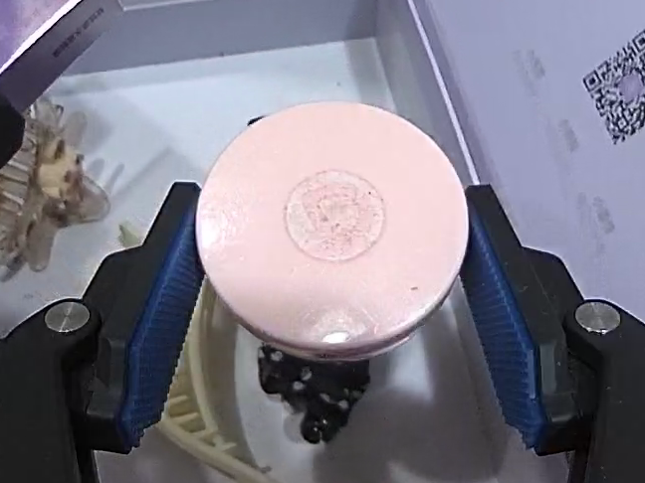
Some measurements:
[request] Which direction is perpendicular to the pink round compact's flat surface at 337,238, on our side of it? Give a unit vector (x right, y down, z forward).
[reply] x=-0.05, y=-0.30, z=-0.95
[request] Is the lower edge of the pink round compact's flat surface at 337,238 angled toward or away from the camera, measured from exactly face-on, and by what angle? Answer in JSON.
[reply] {"direction": "toward", "degrees": 18}
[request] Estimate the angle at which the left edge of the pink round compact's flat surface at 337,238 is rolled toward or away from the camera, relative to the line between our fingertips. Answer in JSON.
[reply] {"direction": "away", "degrees": 2}
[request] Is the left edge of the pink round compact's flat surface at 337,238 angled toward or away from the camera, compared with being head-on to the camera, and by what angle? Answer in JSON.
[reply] {"direction": "away", "degrees": 2}
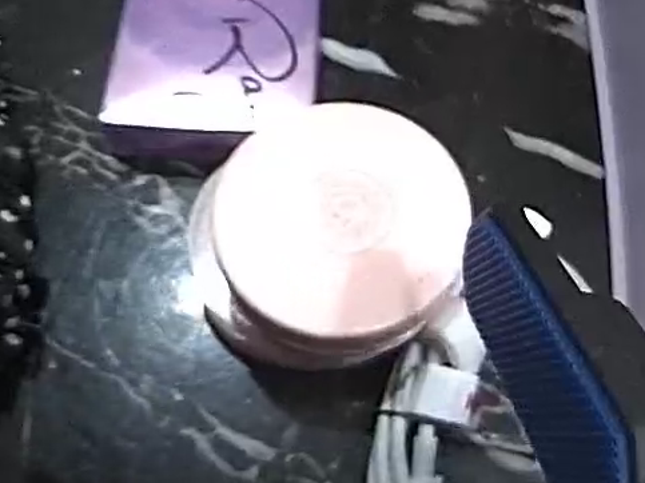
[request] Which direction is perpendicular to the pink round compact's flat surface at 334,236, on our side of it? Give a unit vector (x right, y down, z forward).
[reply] x=0.01, y=-0.39, z=-0.92
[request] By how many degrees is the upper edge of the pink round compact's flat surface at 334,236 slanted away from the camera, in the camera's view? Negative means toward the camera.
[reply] 23
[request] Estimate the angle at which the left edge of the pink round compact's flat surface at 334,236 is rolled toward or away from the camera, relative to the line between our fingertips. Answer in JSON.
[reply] {"direction": "away", "degrees": 7}
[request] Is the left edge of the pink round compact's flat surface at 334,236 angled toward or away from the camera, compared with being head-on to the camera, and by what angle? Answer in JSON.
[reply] {"direction": "toward", "degrees": 1}
